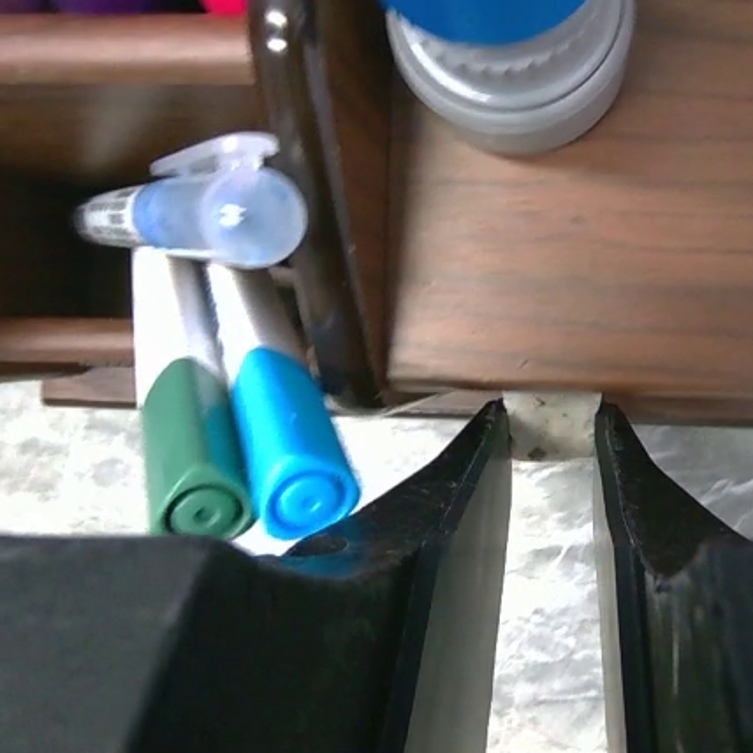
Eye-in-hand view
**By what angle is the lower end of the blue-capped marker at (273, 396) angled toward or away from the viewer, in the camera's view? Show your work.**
Ends: lower (317, 531); upper (230, 260)
Axis, upper to lower (right, down, forward): x=0.29, y=0.61, z=-0.74
Result: toward by 51 deg

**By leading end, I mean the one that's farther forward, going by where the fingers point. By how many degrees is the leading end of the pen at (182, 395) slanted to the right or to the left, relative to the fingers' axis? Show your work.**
Ends: upper (161, 247); lower (203, 544)
Axis, lower to upper (right, down, forward): x=-0.28, y=-0.59, z=0.76
Fingers: x=0.18, y=-0.80, z=0.57
Result: left by 30 deg

